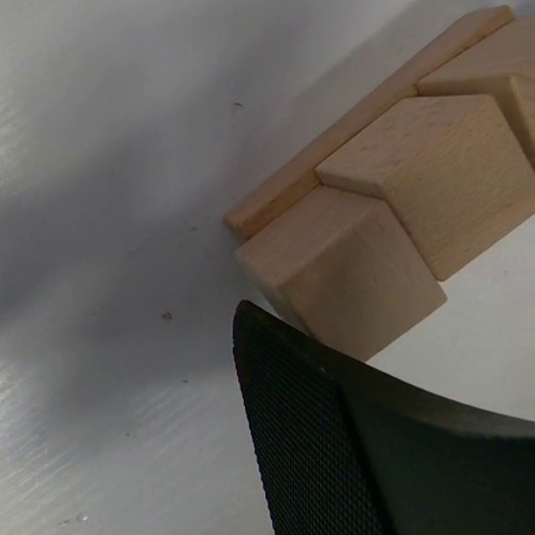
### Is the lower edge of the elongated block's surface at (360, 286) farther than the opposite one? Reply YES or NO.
YES

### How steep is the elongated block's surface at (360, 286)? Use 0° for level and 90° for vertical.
2 deg

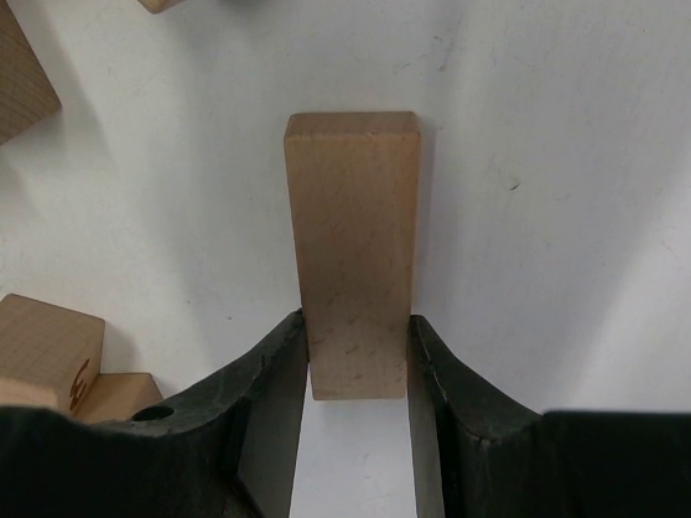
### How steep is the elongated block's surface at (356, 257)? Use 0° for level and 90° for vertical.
2 deg

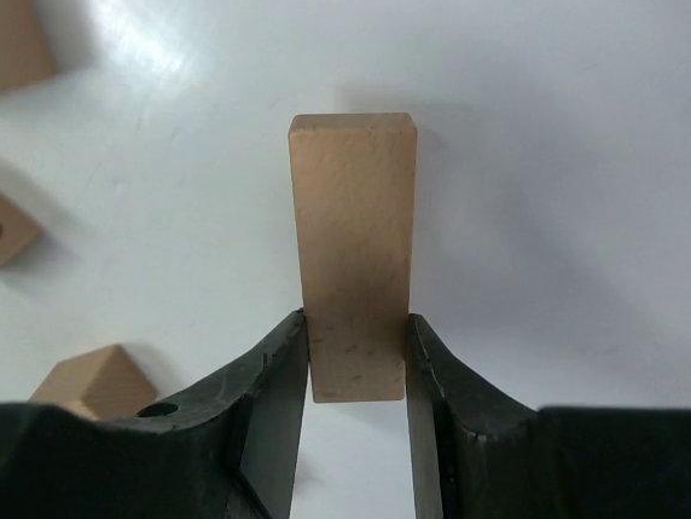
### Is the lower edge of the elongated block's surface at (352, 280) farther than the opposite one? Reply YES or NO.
YES

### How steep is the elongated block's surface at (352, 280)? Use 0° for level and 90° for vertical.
2 deg

